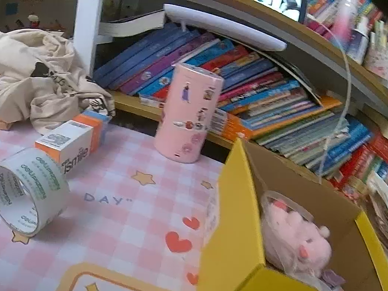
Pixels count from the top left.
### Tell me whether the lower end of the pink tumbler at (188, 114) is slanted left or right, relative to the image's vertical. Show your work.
Ends: lower (172, 160); upper (202, 68)
Result: Left.

